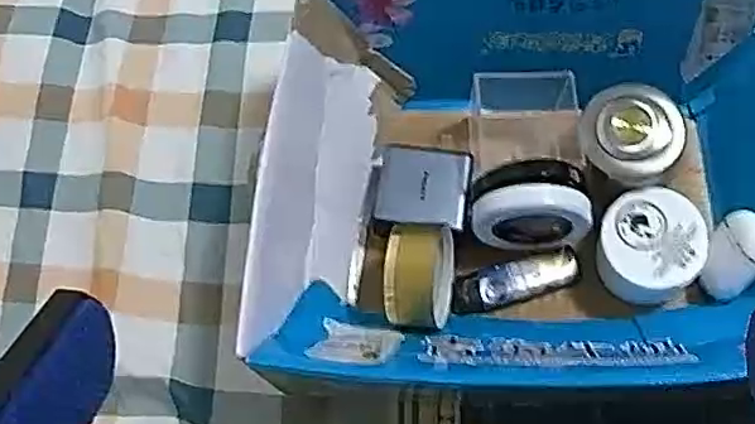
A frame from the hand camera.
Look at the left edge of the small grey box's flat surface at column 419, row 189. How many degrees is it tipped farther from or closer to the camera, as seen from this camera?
4 degrees farther.
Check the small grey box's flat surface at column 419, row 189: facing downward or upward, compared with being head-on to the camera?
Up.
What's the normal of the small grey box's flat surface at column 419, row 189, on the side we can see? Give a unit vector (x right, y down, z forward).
[-0.11, -0.37, -0.92]
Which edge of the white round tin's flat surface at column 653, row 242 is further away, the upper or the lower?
Upper.
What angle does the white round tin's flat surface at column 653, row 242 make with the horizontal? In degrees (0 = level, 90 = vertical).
4 degrees.
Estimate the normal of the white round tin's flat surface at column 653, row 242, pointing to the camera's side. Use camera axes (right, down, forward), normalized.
[-0.15, -0.37, -0.92]
